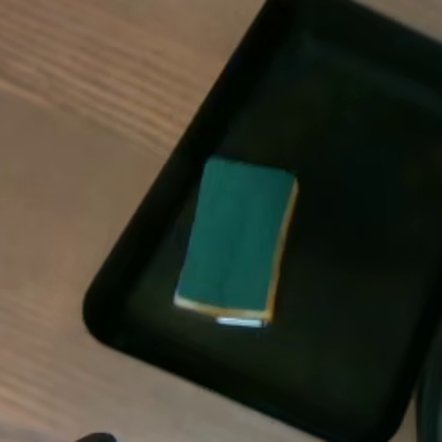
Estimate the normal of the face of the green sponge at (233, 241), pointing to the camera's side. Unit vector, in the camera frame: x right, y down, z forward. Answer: [-0.12, -0.30, -0.95]
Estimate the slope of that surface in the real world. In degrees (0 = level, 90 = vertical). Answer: 3°
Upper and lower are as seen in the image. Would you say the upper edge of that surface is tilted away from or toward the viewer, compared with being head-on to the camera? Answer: away
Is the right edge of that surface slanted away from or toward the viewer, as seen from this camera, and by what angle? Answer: 6° toward
